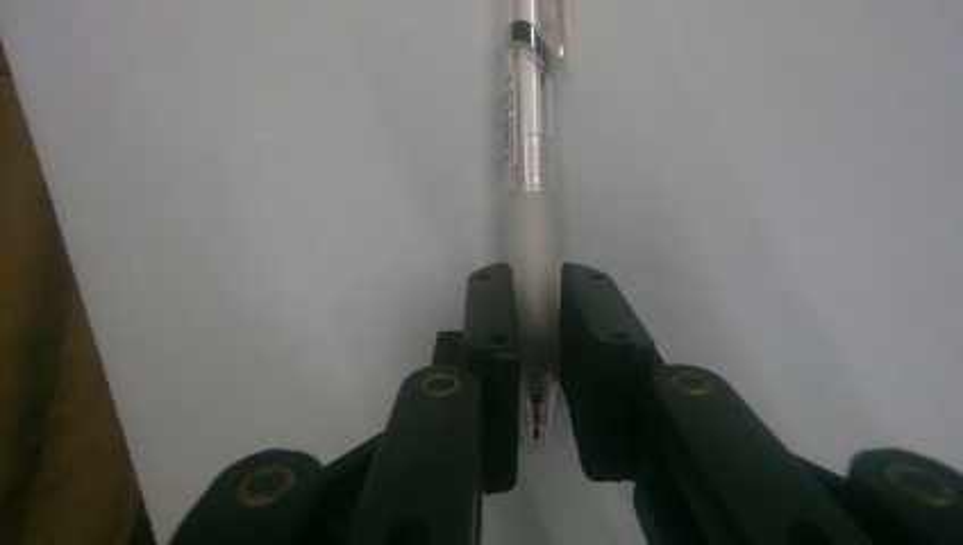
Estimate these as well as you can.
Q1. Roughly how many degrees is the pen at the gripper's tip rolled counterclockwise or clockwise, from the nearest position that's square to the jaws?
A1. 1° CCW

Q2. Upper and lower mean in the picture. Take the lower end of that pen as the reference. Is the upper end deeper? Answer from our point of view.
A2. Yes

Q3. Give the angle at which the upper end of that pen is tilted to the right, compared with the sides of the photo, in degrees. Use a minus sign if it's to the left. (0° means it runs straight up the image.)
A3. -3

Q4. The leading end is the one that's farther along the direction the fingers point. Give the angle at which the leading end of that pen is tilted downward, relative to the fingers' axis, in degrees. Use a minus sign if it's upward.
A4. -56

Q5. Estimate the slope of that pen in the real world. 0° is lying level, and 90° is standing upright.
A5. 4°

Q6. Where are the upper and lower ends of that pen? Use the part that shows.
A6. (522, 0) and (543, 448)

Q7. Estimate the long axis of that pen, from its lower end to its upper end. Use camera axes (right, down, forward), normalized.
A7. [-0.02, -0.96, 0.27]

